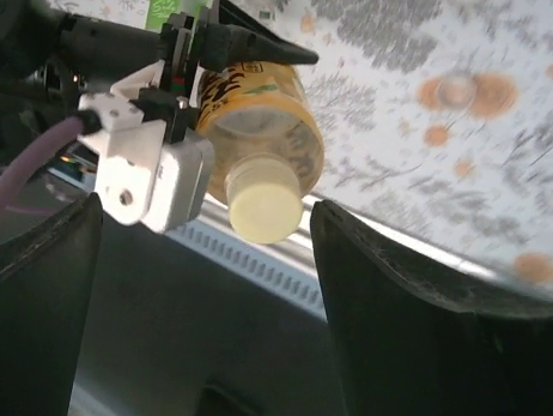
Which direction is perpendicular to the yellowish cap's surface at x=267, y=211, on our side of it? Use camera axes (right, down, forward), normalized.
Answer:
(0.02, 0.46, -0.89)
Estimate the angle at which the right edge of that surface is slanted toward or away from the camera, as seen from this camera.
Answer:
0 degrees
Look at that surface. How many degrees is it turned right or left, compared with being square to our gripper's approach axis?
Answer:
left by 7 degrees
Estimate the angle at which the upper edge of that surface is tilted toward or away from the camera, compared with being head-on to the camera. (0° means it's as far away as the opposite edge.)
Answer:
toward the camera by 28 degrees
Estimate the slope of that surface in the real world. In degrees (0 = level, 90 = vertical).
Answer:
24 degrees
